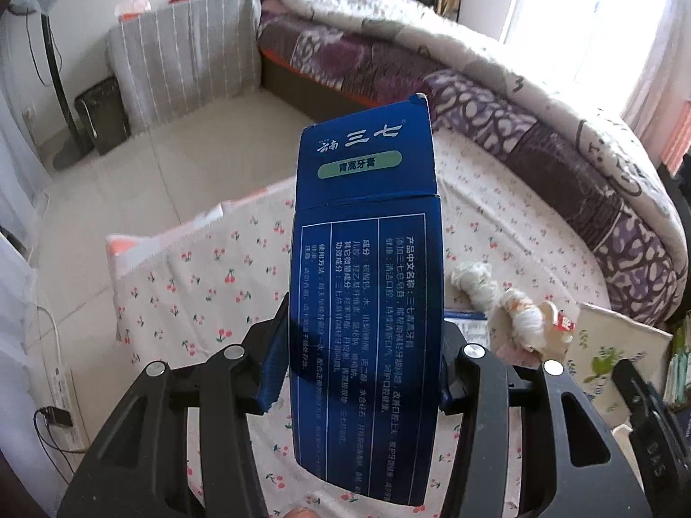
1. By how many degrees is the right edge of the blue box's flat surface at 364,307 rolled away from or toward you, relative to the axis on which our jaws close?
Toward by 25°.
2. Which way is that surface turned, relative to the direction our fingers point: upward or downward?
Up.
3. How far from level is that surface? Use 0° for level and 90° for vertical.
39°.
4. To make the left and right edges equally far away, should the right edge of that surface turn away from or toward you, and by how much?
Turn it away from me by 22°.
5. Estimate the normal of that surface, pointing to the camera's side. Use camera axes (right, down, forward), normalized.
(-0.43, -0.13, -0.89)
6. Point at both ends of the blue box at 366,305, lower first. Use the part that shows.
368,508 and 359,97
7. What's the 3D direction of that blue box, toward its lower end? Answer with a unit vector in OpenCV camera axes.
(0.01, 0.99, -0.15)
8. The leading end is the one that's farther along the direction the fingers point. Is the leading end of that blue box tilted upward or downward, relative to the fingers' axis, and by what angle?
Up by 61°.
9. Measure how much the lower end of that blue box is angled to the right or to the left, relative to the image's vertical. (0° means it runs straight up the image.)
Right by 1°.
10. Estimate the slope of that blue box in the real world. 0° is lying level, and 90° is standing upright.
24°.
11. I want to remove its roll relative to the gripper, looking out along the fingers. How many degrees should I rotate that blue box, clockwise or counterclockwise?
Turn it CW by 1°.
